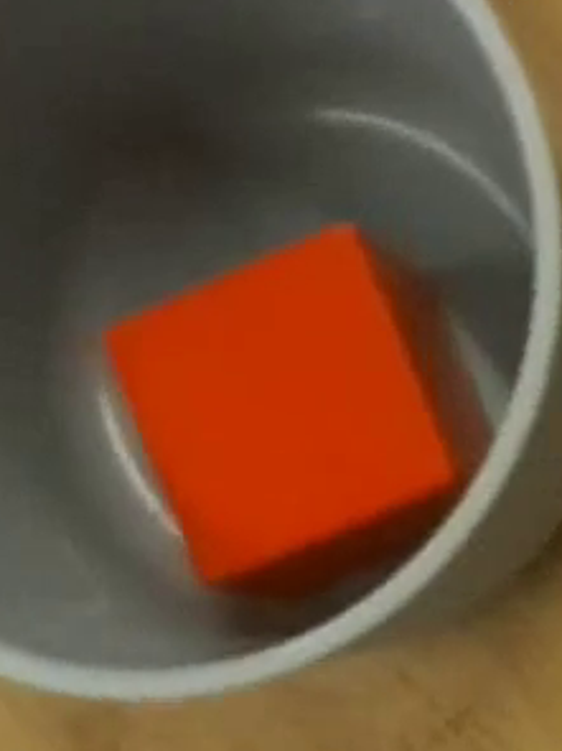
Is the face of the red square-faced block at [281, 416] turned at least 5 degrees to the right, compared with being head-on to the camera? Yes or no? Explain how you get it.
Normal (right, down, forward): [-0.39, -0.17, -0.90]
Result: No.
